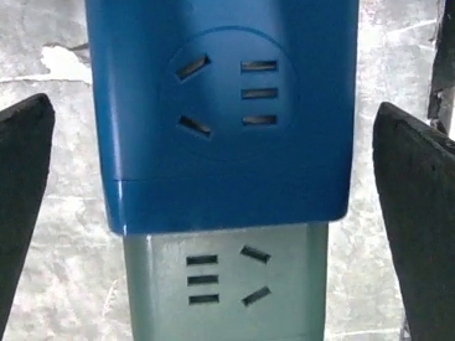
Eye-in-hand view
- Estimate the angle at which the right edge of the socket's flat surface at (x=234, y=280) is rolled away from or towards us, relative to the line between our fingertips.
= 5° away from us
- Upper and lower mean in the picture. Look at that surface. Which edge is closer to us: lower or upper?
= The upper edge
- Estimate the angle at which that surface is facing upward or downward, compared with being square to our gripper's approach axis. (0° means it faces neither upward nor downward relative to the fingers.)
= 30° upward
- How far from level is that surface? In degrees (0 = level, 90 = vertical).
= 3°
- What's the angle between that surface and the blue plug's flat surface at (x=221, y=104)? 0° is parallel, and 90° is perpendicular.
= 8°
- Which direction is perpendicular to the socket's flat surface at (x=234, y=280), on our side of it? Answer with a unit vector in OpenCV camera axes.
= [0.07, 0.55, -0.83]
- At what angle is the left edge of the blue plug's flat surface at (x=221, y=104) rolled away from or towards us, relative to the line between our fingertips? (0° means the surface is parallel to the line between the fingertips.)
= 6° towards us
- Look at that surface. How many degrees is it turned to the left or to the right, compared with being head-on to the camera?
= 4° to the right
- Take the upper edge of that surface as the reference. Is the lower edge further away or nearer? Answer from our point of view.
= Further away
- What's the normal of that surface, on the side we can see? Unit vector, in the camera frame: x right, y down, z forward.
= [0.09, 0.43, -0.90]
